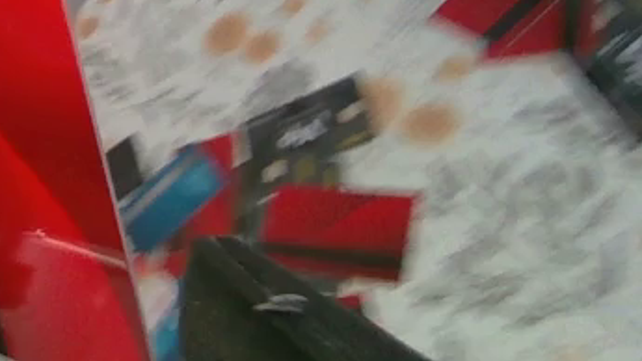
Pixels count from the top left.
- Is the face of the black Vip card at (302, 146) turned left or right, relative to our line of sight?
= Left
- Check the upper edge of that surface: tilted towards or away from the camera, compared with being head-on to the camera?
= Away
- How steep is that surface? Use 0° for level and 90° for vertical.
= 1 deg
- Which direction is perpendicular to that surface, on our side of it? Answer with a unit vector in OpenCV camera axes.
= x=-0.48, y=-0.46, z=-0.75
